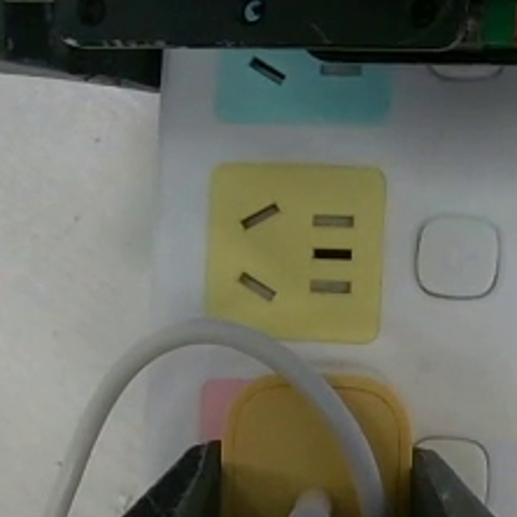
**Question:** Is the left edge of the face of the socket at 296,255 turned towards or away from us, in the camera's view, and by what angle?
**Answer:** 6° away from us

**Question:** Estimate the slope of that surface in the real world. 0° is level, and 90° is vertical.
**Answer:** 1°

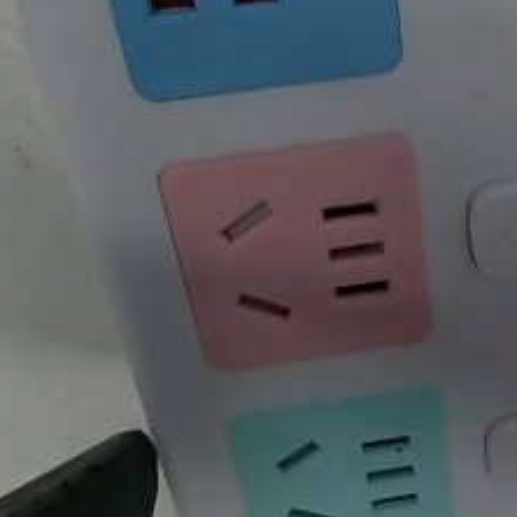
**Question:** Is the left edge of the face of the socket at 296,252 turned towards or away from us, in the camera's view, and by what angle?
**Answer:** 1° away from us

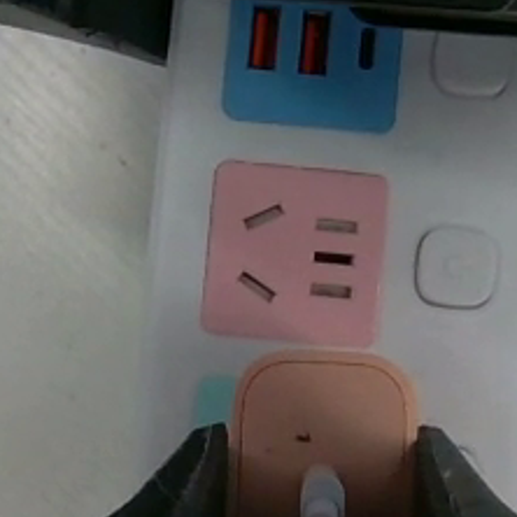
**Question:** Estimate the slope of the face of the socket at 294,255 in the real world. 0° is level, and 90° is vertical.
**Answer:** 1°

